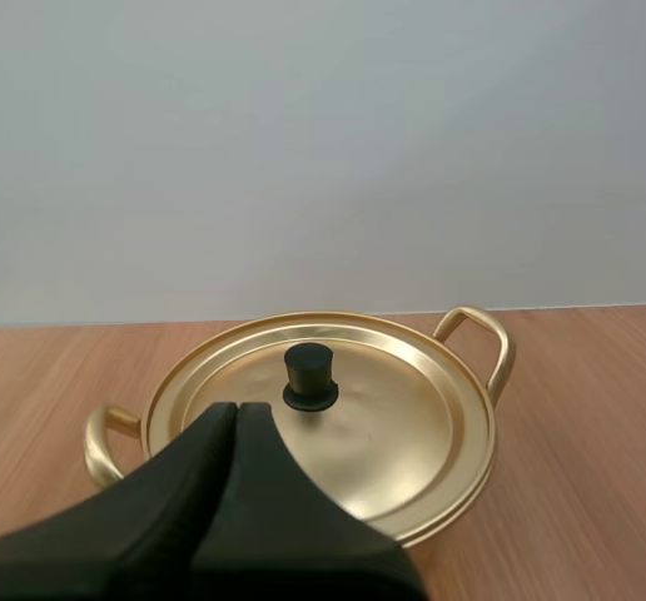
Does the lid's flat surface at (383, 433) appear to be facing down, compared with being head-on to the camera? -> no
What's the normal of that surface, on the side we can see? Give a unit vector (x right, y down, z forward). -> x=0.01, y=-0.90, z=-0.44
